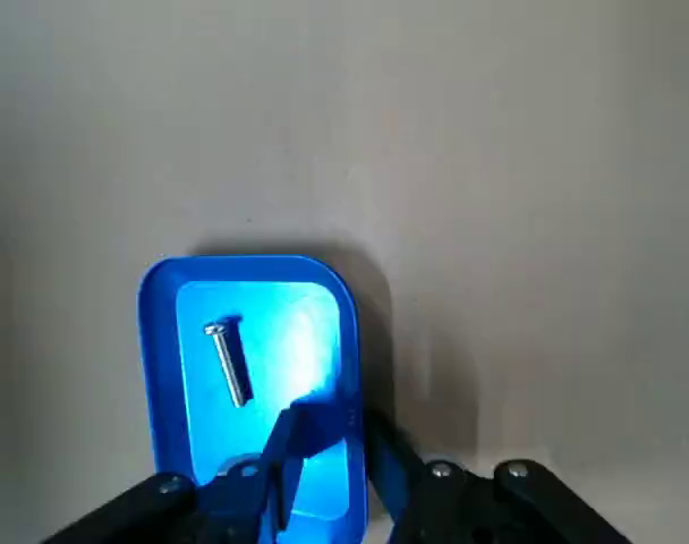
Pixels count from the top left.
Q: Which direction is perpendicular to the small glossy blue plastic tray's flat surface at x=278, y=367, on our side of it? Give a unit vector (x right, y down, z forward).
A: x=-0.37, y=0.13, z=-0.92
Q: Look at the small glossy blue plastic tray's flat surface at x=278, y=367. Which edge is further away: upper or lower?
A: lower
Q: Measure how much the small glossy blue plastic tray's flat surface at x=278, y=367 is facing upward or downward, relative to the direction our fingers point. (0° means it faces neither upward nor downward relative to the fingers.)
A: 1 degree down
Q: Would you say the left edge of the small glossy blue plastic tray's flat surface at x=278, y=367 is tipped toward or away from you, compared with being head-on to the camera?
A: away
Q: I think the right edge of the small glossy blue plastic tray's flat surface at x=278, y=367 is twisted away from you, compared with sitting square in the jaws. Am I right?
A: nope
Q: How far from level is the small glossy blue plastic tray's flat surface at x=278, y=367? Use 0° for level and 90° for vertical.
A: 1 degree
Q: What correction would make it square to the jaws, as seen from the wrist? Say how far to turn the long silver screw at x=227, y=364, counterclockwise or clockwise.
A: turn it 12 degrees CW
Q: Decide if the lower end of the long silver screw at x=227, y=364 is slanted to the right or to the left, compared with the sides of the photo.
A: right
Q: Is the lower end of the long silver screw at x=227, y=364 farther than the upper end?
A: yep
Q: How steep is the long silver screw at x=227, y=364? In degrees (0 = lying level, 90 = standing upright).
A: 4 degrees
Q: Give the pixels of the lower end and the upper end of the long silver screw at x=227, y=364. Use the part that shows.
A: x=239, y=406 and x=215, y=322
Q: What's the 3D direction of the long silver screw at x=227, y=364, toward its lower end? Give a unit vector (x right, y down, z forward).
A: x=0.23, y=0.97, z=0.13
